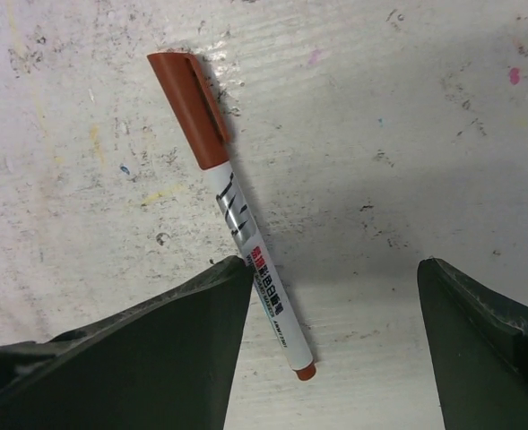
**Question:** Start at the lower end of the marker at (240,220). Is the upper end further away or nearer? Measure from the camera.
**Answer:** nearer

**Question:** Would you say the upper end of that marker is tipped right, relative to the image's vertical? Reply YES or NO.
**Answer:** NO

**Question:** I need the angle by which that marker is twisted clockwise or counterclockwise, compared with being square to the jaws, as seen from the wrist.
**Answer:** counterclockwise by 21 degrees

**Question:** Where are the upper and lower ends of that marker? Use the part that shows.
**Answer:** (170,49) and (307,379)

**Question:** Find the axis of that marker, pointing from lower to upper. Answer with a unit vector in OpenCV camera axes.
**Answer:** [-0.36, -0.91, -0.21]

